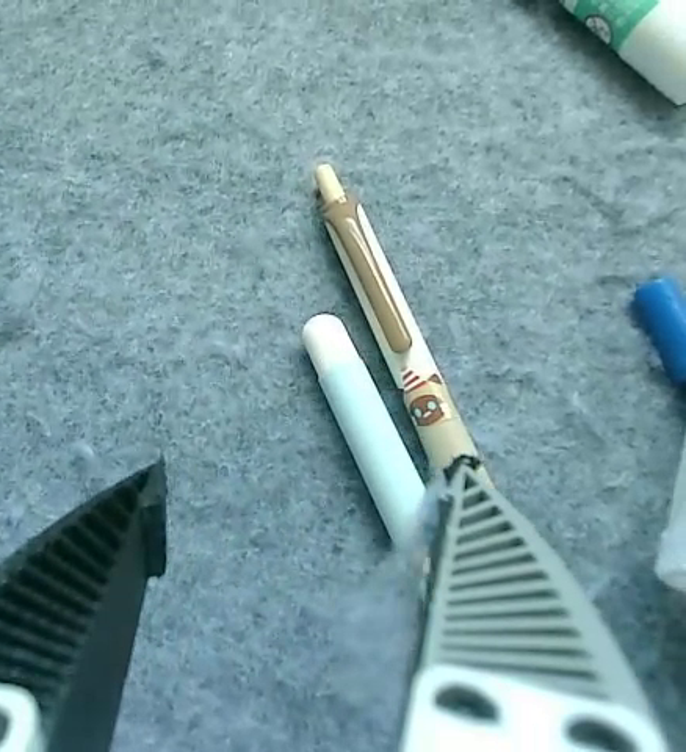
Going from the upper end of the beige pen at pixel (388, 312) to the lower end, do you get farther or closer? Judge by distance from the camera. Closer.
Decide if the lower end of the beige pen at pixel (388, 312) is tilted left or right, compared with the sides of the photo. Right.
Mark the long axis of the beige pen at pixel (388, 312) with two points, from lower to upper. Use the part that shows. (454, 463) and (323, 164)
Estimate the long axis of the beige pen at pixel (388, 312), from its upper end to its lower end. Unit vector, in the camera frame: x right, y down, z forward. (0.35, 0.91, -0.23)
